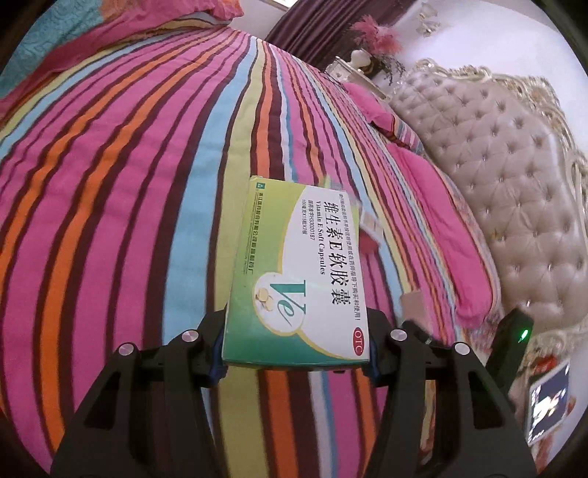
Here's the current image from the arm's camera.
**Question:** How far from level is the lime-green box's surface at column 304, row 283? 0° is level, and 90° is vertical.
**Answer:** 25 deg

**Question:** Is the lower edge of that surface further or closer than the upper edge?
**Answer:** closer

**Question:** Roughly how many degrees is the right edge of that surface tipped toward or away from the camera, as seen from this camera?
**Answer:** 12 deg away

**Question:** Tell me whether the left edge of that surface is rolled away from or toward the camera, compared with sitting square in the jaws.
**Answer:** toward

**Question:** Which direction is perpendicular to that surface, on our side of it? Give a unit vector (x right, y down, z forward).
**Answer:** x=0.16, y=-0.50, z=-0.85

